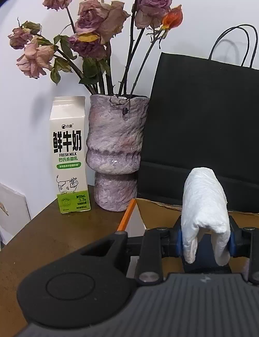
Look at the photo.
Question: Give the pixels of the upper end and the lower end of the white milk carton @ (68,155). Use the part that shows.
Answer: (67,96) and (76,212)

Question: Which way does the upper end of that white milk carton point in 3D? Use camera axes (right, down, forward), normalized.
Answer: [-0.01, -0.94, -0.35]

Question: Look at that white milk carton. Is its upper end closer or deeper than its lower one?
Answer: closer

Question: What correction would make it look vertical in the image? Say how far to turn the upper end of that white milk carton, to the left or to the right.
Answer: turn it right by 5°

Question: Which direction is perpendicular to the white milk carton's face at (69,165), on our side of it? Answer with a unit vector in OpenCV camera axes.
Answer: [0.27, 0.36, -0.90]

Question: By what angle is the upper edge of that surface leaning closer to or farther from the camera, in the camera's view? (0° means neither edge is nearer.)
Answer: closer by 20°

